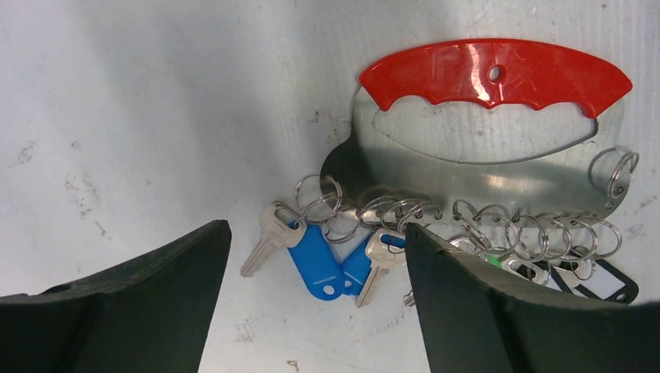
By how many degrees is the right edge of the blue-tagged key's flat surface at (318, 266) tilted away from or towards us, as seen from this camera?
Towards by 6°.
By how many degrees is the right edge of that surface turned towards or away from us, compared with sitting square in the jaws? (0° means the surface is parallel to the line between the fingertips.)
Towards by 3°.
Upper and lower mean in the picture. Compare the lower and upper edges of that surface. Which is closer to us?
Upper.
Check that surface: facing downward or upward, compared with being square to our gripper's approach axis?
Up.
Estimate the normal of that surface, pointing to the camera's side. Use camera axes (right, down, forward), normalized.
[-0.07, 0.21, -0.97]
